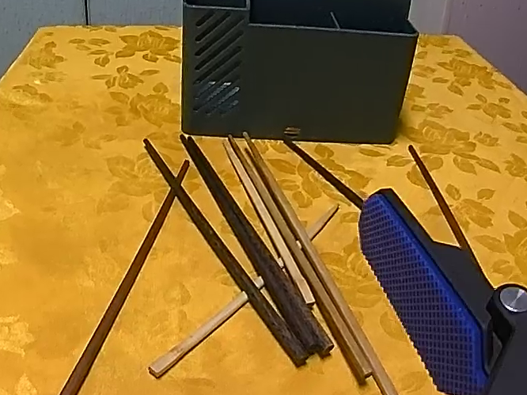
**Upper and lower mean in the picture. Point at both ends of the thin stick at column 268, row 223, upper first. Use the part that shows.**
column 224, row 140 and column 312, row 305

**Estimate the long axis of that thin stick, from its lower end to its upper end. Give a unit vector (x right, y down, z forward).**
x=-0.33, y=-0.59, z=0.73

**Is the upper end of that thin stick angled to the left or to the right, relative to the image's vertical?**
Left.

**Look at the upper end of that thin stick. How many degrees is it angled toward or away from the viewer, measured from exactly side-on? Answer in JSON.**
{"direction": "away", "degrees": 46}

